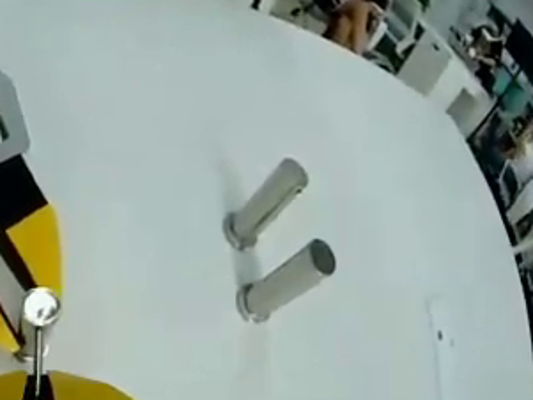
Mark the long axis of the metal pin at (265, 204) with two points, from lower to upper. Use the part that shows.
(229, 242) and (300, 165)
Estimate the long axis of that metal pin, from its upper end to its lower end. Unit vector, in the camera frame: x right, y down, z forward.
[-0.56, 0.57, 0.60]
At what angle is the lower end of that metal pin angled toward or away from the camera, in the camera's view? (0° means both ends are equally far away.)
Away by 39°
